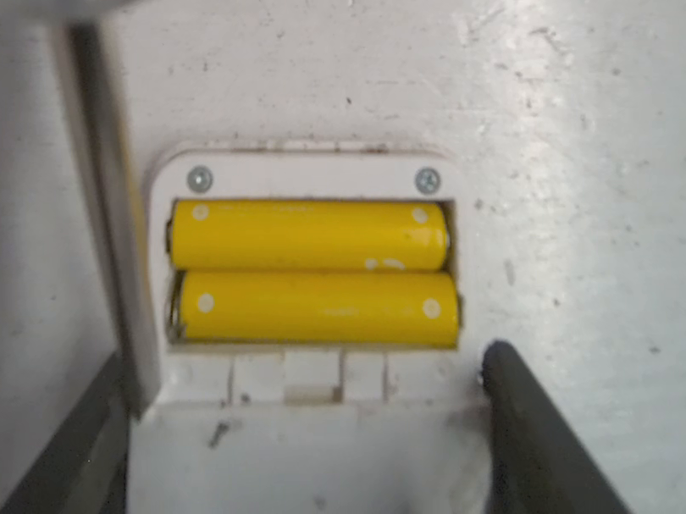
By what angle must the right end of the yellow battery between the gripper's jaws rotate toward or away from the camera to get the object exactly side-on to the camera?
turn it toward the camera by 5°
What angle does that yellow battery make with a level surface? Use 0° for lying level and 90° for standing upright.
0°
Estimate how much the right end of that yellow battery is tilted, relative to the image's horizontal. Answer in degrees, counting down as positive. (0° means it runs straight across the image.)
0
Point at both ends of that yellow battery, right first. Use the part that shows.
x=449, y=237 and x=170, y=236
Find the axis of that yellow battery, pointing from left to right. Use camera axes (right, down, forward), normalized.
[0.99, -0.02, 0.14]
